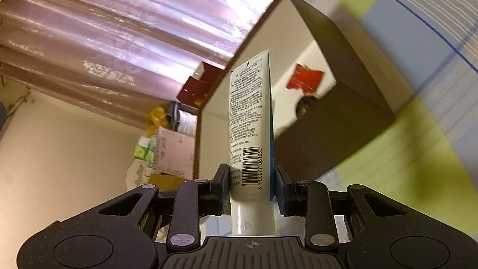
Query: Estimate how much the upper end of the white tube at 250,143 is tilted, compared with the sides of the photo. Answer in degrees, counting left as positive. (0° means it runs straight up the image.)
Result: 0
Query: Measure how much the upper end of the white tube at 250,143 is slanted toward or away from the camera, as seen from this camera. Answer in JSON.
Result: {"direction": "away", "degrees": 10}
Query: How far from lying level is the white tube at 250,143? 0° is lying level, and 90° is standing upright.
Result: 9°.
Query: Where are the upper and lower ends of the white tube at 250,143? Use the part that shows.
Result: 251,50 and 250,235
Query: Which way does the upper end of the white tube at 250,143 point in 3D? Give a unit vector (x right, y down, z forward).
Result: [0.02, -0.98, 0.18]
